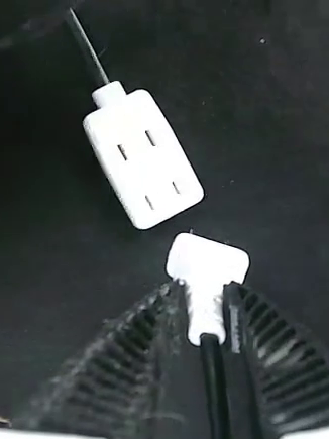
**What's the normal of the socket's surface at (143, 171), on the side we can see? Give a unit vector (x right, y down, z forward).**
(0.17, 0.19, -0.97)

